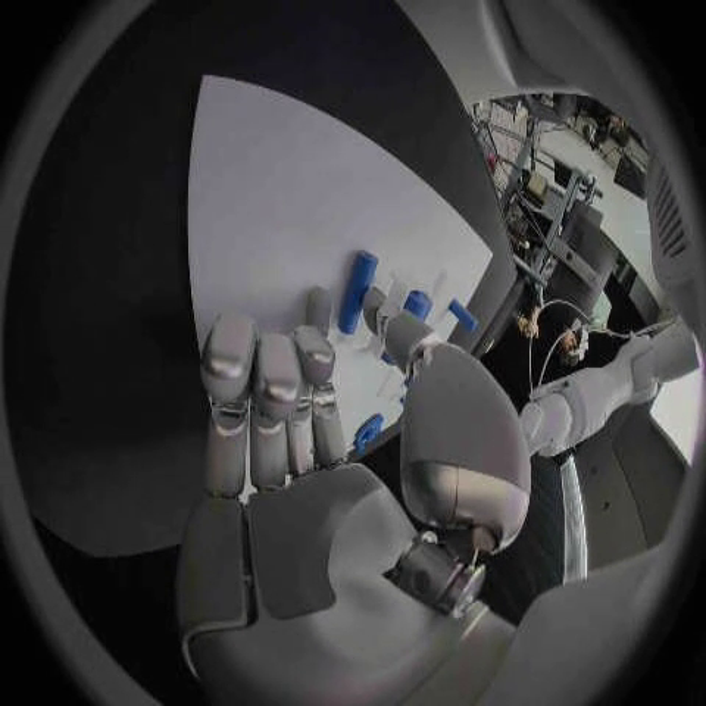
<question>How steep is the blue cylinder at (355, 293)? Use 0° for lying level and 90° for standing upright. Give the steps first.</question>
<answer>Ends: upper (368, 252); lower (343, 333)
Axis, lower to upper (right, down, forward): (0.33, -0.74, -0.59)
Up: (0.55, 0.65, -0.53)
Result: 0°.</answer>
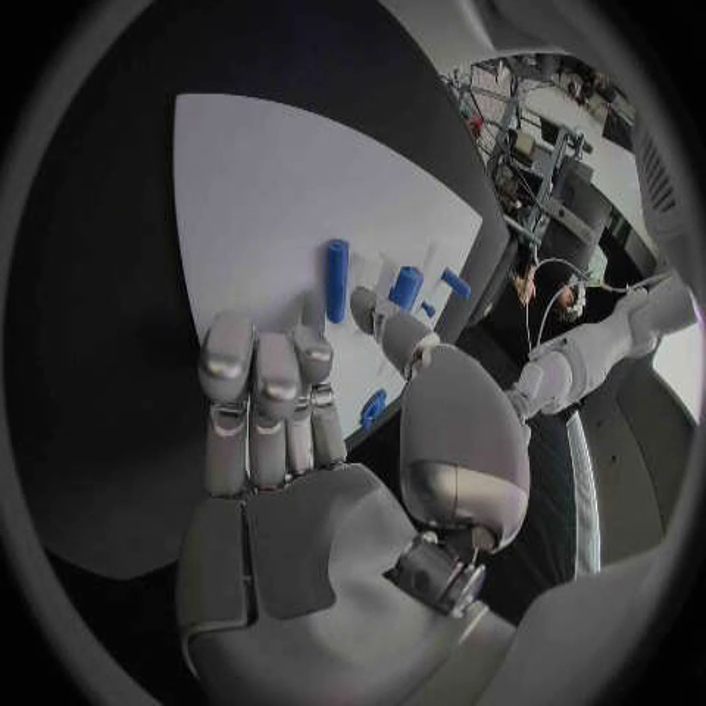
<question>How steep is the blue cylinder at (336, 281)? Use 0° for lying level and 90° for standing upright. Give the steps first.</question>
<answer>Ends: upper (337, 240); lower (335, 322)
Axis, lower to upper (right, down, forward): (0.08, -0.63, -0.77)
Up: (0.62, 0.62, -0.48)
Result: 2°.</answer>
